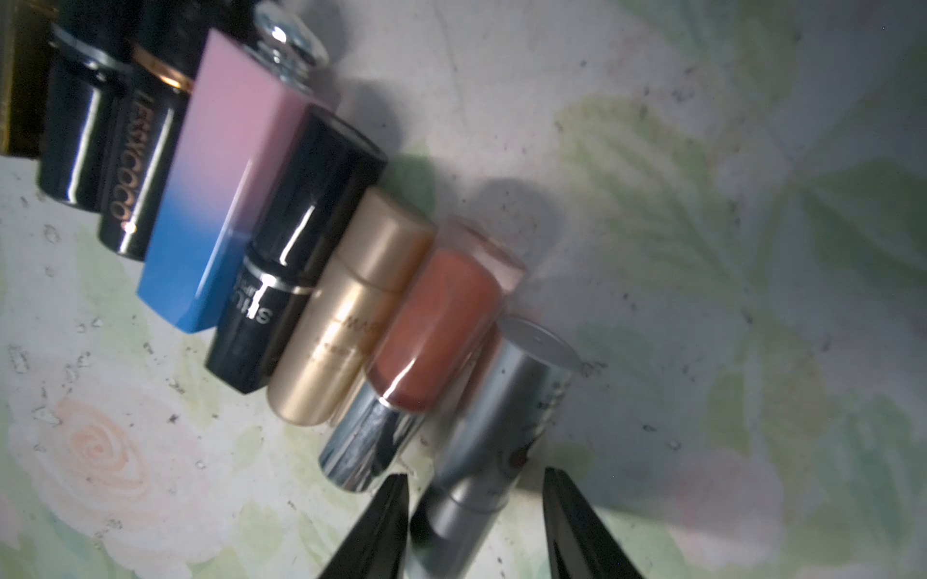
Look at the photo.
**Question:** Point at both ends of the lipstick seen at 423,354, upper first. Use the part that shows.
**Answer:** 496,242 and 337,486

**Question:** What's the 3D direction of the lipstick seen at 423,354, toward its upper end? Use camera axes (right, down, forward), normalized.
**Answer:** x=0.55, y=-0.79, z=-0.25

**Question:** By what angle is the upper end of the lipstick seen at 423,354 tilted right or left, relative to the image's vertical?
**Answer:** right by 33 degrees

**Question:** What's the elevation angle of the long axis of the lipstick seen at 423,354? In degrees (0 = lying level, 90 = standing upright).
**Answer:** 3 degrees

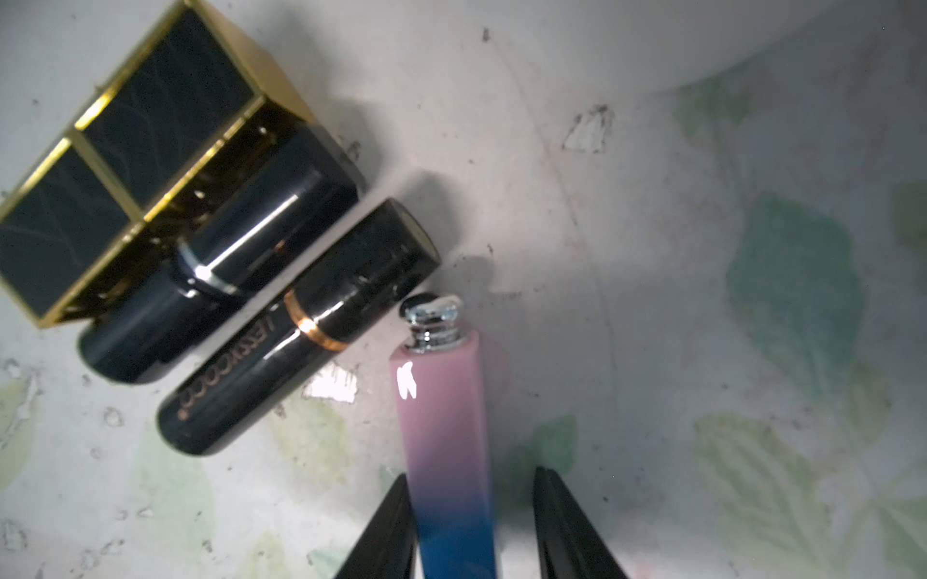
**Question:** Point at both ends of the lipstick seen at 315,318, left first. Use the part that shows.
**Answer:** 173,447 and 419,223

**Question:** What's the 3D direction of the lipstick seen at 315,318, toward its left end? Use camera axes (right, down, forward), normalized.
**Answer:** x=-0.78, y=0.62, z=0.11

